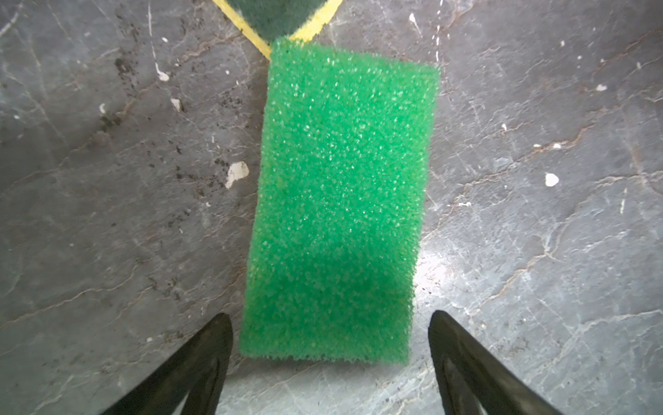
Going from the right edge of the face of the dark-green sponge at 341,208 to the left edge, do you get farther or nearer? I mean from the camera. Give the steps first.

Normal (right, down, forward): (0.11, 0.05, -0.99)
Result: Nearer.

